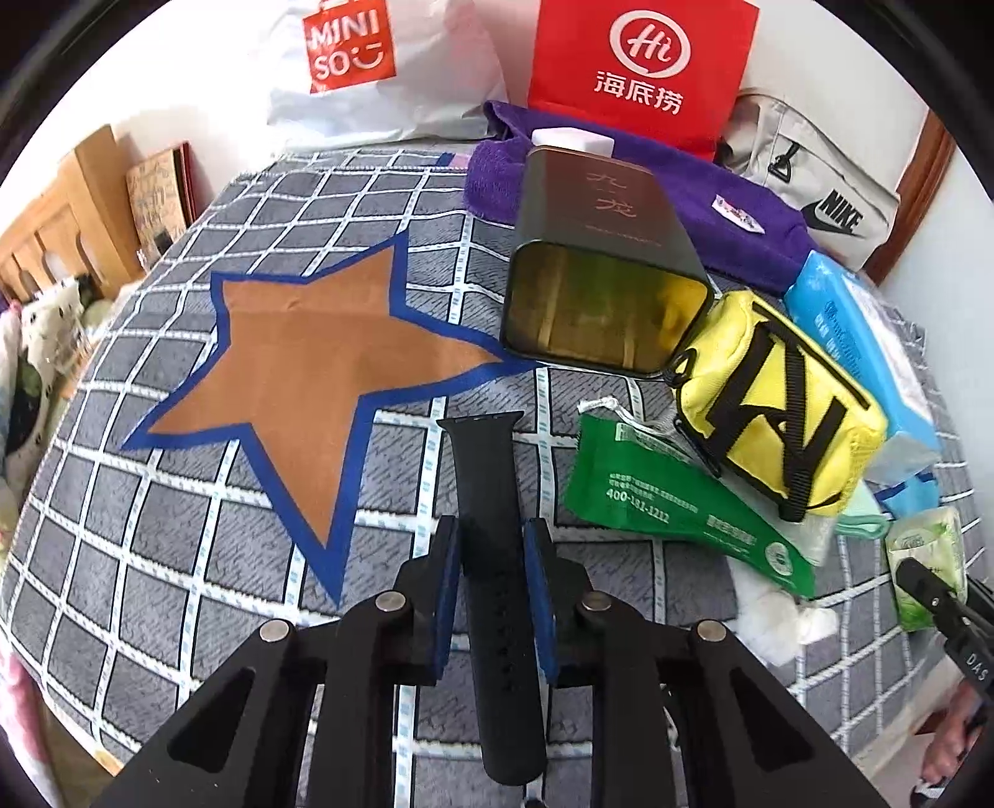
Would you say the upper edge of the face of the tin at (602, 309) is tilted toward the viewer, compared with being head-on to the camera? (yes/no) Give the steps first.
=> Normal (right, down, forward): [-0.11, 0.83, -0.54]
Result: Yes
